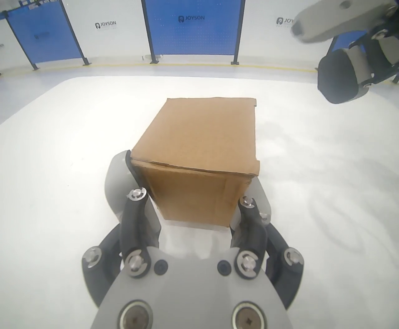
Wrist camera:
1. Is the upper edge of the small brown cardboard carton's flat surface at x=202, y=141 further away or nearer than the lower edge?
further away
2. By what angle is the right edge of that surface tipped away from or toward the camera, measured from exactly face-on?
7 deg toward
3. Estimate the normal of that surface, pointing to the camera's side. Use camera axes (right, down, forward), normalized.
x=-0.08, y=-0.67, z=-0.74
